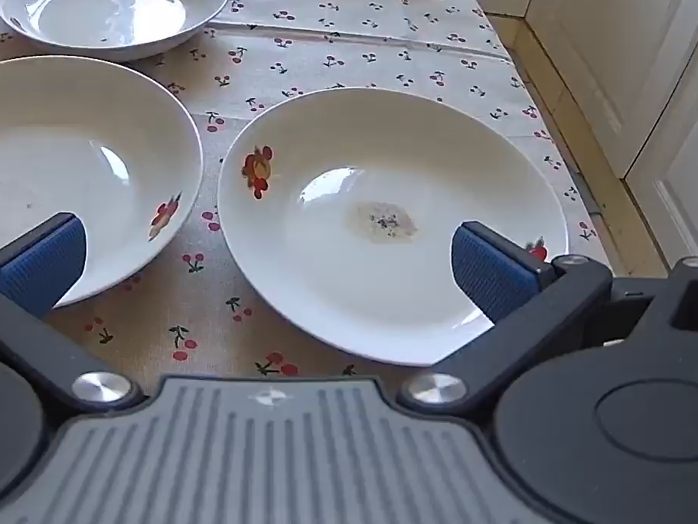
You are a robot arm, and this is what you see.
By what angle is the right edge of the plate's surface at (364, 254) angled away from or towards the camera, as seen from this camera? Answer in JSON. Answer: {"direction": "away", "degrees": 11}
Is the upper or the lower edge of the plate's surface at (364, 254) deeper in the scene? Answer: Upper.
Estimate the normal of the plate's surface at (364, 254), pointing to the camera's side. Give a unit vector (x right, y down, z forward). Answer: (0.14, -0.57, -0.81)
